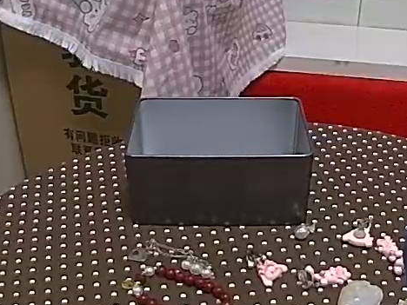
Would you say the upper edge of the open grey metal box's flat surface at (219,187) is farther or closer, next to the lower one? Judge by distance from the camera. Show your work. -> Normal (right, down, forward): (-0.02, 0.55, -0.84)
Result: Closer.
